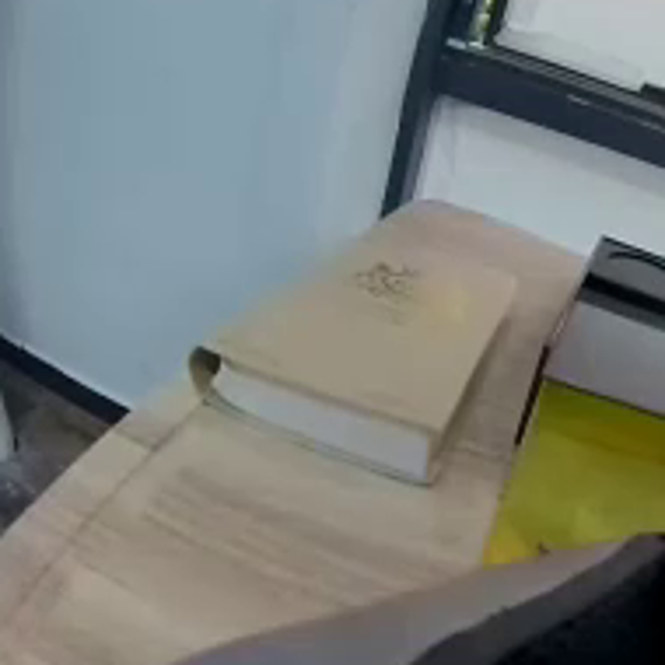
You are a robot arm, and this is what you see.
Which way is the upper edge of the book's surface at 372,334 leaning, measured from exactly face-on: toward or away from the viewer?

Away.

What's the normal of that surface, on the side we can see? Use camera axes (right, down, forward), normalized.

[0.05, -0.83, -0.55]

